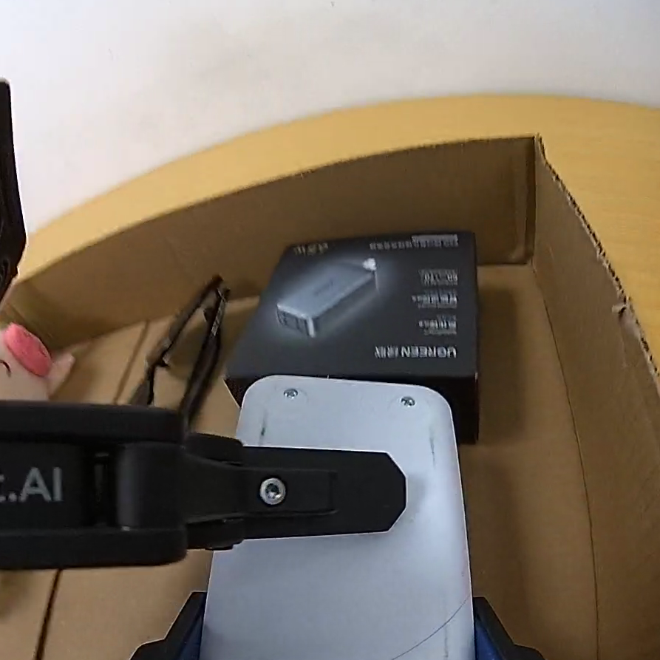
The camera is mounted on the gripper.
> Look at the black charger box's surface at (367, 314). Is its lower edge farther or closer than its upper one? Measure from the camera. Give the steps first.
Normal (right, down, forward): (-0.27, -0.71, -0.65)
Result: Closer
